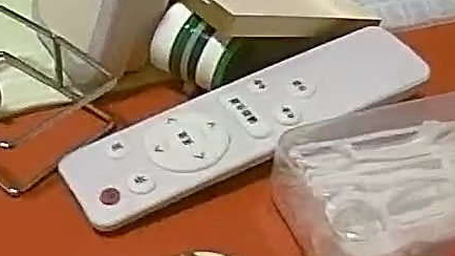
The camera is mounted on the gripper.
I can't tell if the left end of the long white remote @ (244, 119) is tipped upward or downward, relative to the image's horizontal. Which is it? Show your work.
Ends: left (74, 204); right (414, 36)
Result: Downward.

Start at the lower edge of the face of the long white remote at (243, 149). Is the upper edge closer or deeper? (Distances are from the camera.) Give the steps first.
Normal (right, down, forward): x=-0.03, y=-0.70, z=-0.72
Result: Deeper.

